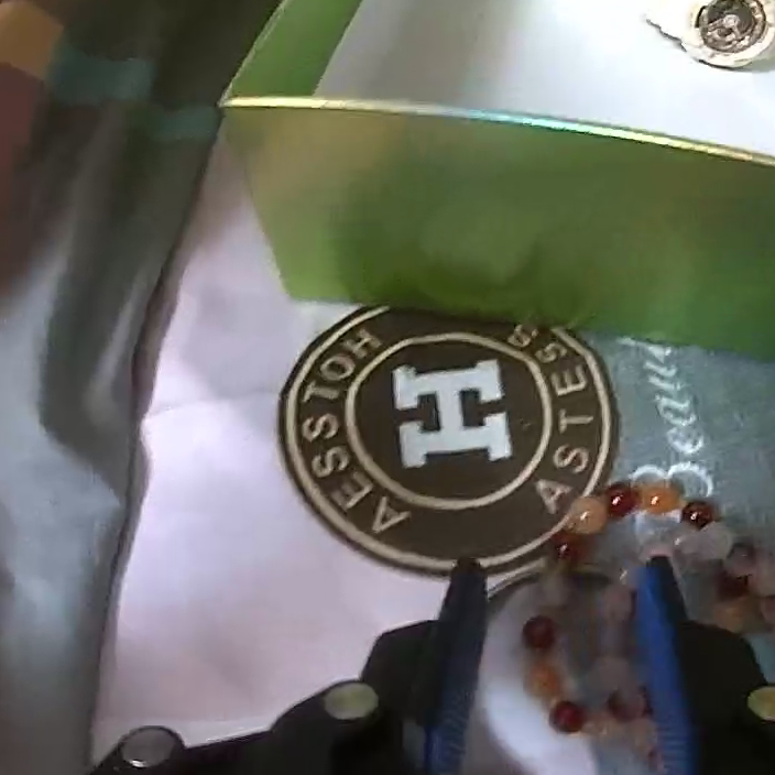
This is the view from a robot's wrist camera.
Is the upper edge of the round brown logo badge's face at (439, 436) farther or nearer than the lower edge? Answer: Farther.
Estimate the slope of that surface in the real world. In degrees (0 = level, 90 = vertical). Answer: 4°.
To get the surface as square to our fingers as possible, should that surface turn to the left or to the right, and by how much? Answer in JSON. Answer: {"turn": "left", "degrees": 13}
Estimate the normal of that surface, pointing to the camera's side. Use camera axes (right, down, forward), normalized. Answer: [-0.04, -0.48, -0.87]
